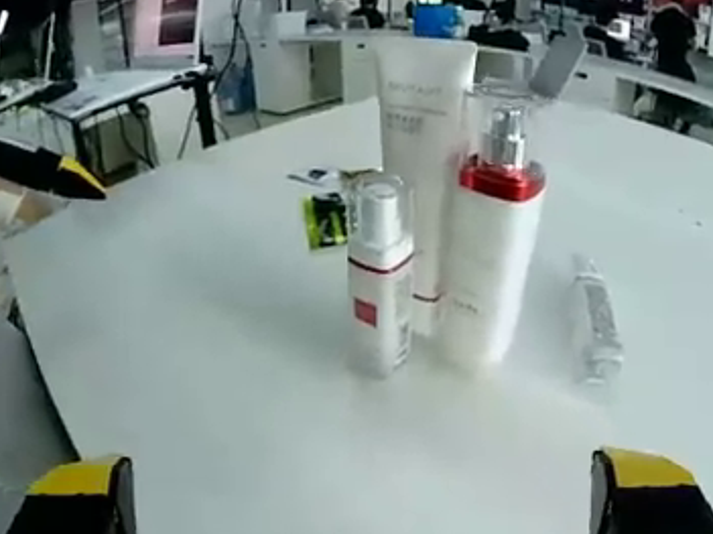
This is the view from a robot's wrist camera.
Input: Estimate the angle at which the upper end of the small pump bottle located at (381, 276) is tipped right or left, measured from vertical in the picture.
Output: 0°
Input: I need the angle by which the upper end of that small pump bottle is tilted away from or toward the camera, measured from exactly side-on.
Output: Toward the camera by 32°
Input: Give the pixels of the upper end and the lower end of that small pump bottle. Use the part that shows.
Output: (381, 175) and (380, 376)
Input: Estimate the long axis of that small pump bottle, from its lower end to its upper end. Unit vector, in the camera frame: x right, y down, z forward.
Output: x=-0.03, y=-0.88, z=-0.48
